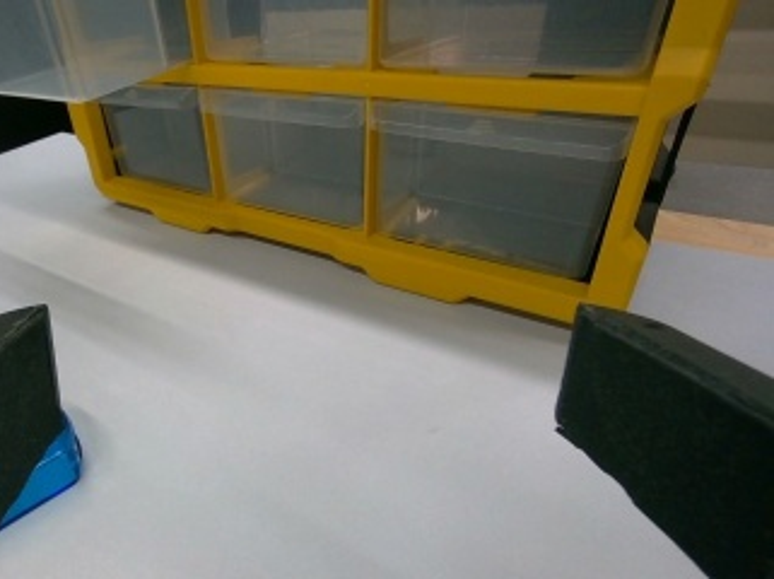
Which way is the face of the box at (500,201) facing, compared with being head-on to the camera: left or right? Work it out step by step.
Normal (right, down, forward): x=-0.44, y=0.48, z=-0.76
Result: left
